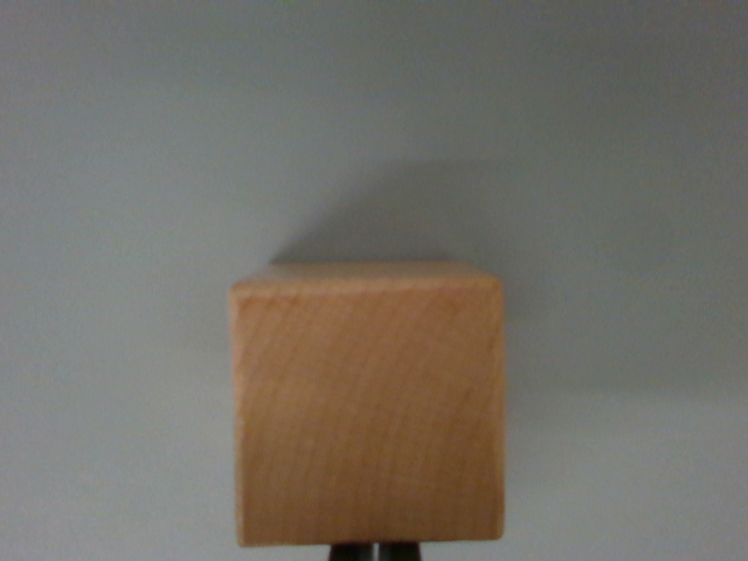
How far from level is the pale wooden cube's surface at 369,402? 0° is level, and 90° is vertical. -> 2°
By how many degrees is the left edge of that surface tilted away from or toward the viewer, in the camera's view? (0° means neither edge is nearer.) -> 0°
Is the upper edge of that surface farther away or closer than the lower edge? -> closer
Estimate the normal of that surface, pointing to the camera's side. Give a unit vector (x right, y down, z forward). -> [0.01, 0.12, -0.99]
